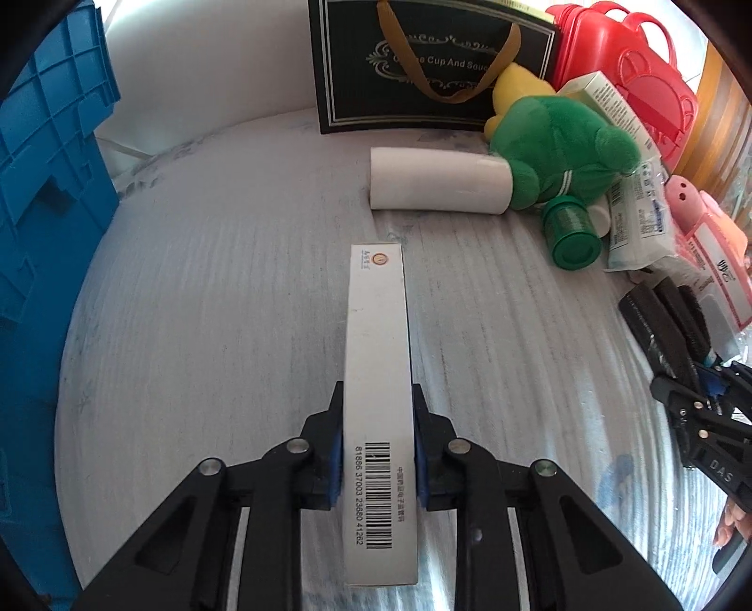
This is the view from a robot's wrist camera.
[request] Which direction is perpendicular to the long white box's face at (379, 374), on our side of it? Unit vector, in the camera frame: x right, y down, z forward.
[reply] x=-0.01, y=-0.51, z=-0.86
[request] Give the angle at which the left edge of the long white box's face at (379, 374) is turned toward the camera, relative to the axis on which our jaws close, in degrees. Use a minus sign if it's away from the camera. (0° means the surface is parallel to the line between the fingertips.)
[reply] -1
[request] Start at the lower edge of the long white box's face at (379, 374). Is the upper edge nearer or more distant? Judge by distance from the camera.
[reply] more distant
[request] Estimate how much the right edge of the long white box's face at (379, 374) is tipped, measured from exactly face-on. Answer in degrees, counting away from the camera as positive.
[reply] 0
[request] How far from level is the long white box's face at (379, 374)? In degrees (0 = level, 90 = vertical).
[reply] 1°
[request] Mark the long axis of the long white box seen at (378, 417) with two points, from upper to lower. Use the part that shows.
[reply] (376, 243) and (380, 587)
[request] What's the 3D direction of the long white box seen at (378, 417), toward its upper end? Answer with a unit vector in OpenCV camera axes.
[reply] x=-0.01, y=-0.85, z=0.52
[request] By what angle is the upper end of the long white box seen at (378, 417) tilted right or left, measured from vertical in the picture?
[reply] left by 1°
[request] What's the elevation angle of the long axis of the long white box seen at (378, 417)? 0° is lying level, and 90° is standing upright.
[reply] 0°
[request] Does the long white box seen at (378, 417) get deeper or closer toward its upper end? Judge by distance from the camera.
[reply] deeper
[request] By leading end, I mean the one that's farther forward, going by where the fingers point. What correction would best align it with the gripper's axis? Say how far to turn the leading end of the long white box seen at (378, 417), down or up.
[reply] turn it down by 46°
